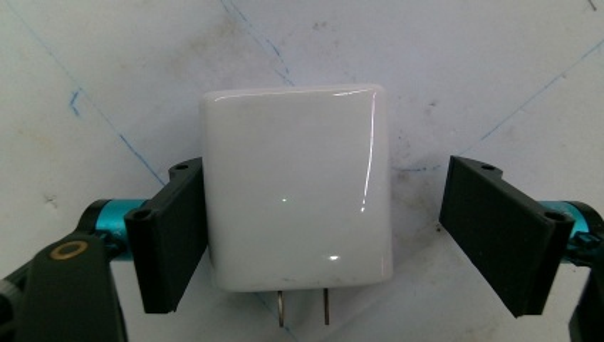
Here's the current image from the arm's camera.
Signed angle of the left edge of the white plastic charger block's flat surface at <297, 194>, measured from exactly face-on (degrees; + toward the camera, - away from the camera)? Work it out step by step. Normal (right, down, forward): x=0.01, y=0.05, z=-1.00
Result: -1
